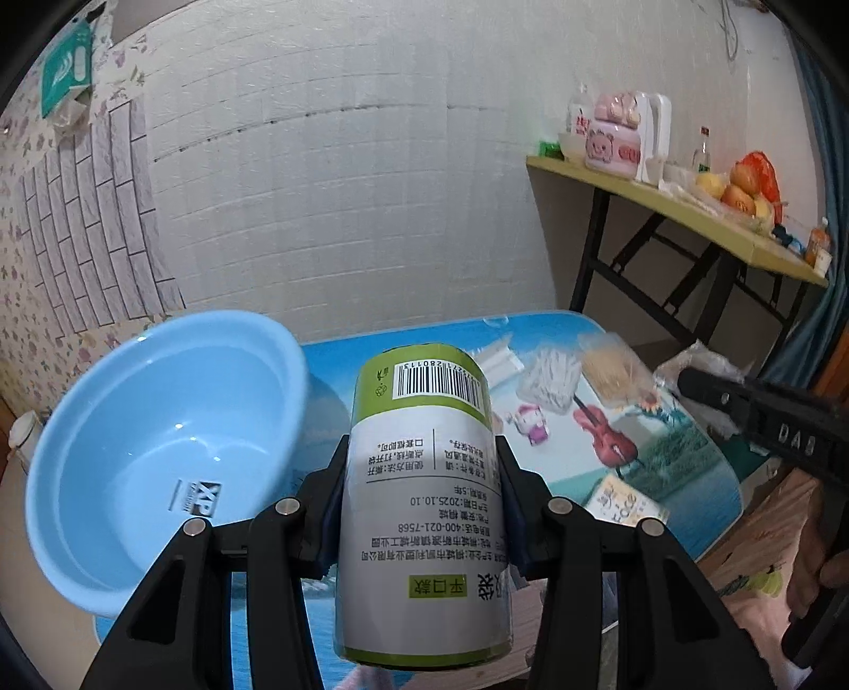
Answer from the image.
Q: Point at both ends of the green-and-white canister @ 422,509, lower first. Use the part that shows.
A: 423,671 and 422,343
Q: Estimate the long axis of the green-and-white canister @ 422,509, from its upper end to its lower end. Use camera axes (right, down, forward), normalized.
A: x=0.00, y=0.75, z=-0.66
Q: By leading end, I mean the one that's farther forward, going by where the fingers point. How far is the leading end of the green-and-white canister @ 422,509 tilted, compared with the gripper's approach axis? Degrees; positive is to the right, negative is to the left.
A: 0
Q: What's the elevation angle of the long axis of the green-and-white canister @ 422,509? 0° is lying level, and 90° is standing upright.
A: 14 degrees
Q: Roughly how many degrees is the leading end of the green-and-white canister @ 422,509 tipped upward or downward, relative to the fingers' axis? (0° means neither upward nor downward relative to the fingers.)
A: up by 36 degrees
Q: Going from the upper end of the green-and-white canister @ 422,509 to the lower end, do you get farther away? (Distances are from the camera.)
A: nope
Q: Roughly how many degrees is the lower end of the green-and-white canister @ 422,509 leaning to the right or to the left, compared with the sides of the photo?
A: 0 degrees
